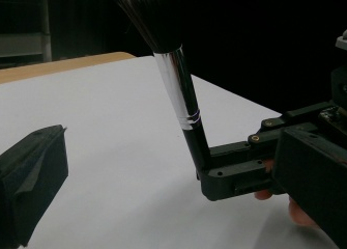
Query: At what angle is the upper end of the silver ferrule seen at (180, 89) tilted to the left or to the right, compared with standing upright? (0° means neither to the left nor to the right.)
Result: Left by 30°
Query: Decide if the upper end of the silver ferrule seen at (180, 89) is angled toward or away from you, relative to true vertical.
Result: Toward
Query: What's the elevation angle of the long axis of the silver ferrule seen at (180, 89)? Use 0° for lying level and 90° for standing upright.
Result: 59°
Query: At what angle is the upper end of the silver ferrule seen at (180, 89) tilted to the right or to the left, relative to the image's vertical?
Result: Left by 18°
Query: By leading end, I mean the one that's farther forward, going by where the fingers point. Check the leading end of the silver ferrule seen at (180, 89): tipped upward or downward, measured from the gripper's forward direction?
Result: Down
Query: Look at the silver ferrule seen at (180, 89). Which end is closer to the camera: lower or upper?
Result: Upper
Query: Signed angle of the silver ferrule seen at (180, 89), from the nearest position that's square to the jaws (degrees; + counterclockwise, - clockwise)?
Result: 22
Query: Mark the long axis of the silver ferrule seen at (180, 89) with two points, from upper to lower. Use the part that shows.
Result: (167, 48) and (193, 129)
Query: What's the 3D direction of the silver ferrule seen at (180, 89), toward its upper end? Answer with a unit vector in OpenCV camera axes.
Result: x=-0.29, y=-0.76, z=-0.59
